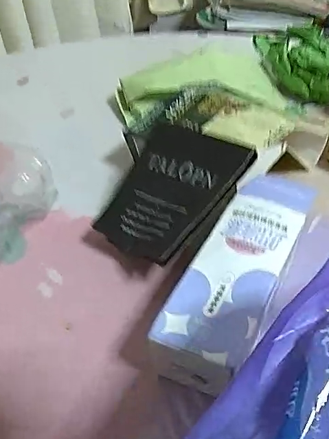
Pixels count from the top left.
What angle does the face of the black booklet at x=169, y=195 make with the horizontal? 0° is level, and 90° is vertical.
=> 29°
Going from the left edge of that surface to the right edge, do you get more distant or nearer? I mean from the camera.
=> Nearer
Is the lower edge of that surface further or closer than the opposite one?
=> Closer
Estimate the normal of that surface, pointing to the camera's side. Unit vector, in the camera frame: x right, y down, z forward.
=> x=-0.45, y=-0.35, z=-0.82
